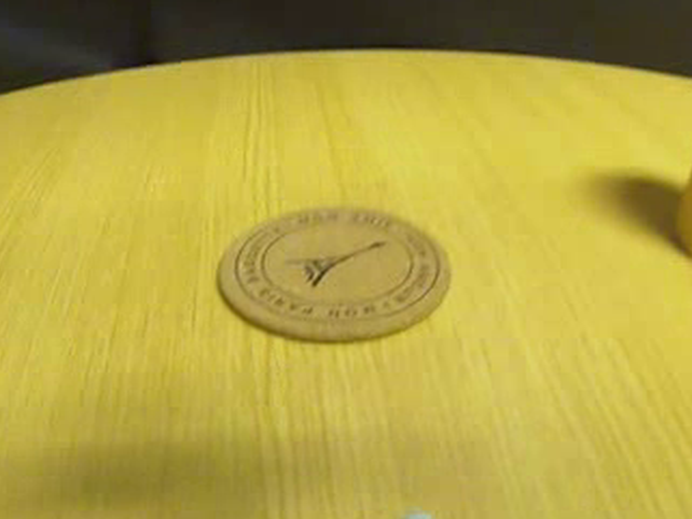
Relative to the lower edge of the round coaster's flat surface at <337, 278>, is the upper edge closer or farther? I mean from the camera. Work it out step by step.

Normal (right, down, forward): [0.01, -0.81, -0.59]
Result: Farther.

